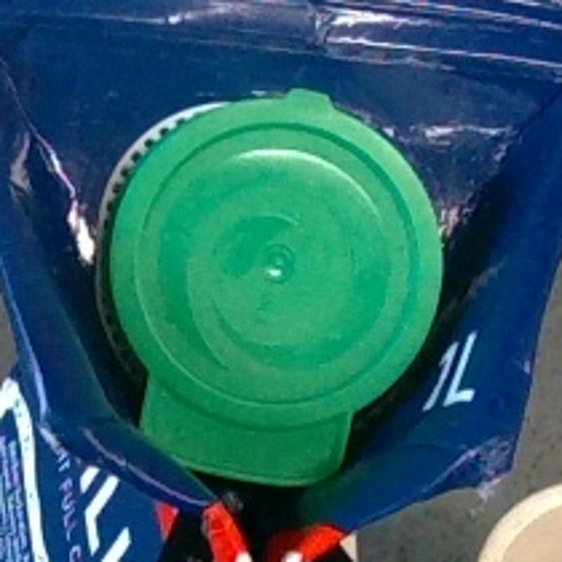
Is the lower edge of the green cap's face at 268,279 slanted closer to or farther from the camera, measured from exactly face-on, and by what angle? 0 deg
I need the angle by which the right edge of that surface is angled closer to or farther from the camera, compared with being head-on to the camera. 6 deg farther
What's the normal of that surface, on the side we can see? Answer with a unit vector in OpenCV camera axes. (0.11, 0.00, -0.99)
